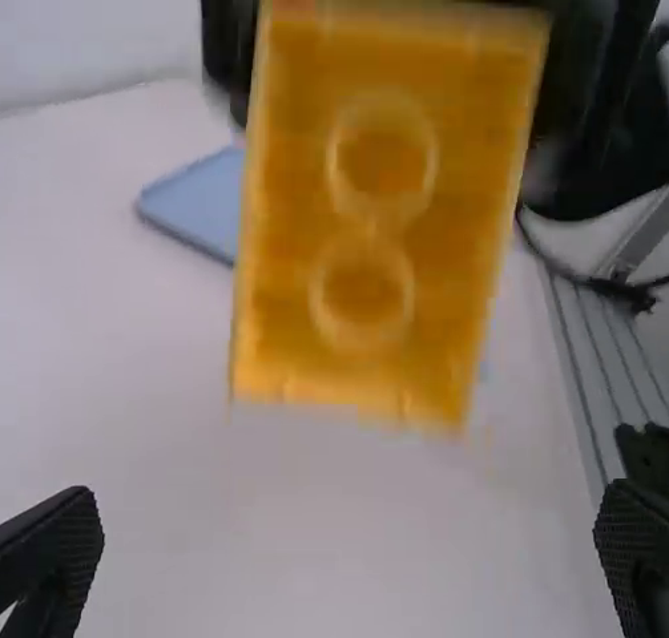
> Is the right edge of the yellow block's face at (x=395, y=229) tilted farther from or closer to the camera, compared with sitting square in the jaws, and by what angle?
2 degrees closer to the camera.
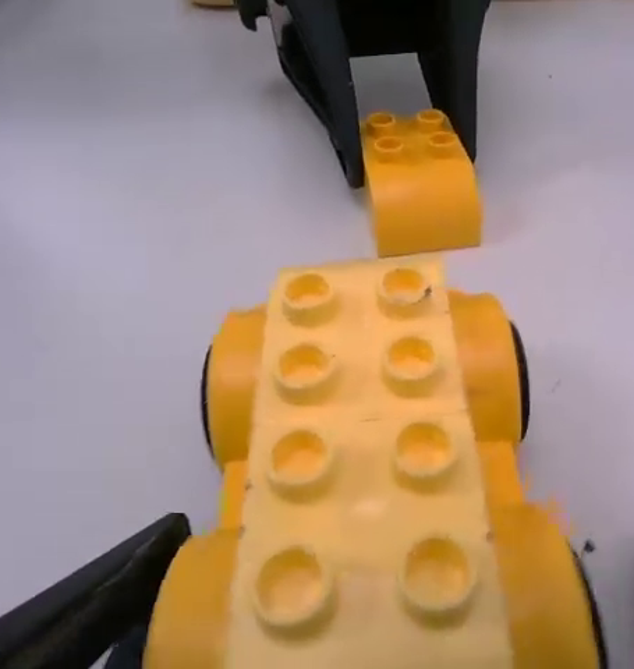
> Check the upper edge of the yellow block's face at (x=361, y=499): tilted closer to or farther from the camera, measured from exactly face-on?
Farther from the camera.
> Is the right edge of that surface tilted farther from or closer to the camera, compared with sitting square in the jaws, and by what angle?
0 degrees.
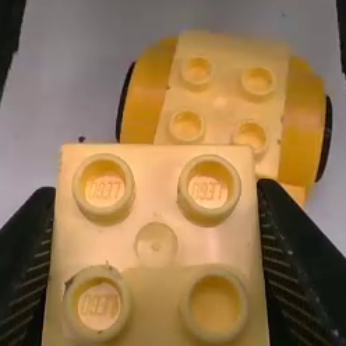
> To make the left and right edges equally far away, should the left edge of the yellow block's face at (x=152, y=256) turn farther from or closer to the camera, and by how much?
Turn it 2 degrees closer to the camera.
